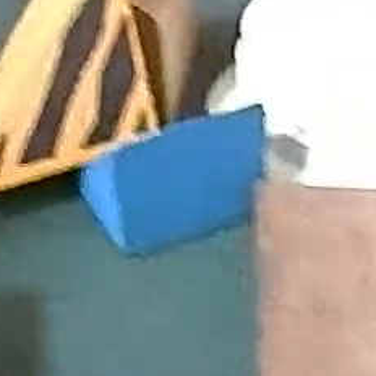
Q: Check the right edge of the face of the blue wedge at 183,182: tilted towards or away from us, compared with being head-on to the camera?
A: away
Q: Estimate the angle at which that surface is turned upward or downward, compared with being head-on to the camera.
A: down by 33°
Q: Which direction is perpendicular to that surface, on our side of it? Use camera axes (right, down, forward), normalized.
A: (0.37, 0.51, -0.78)
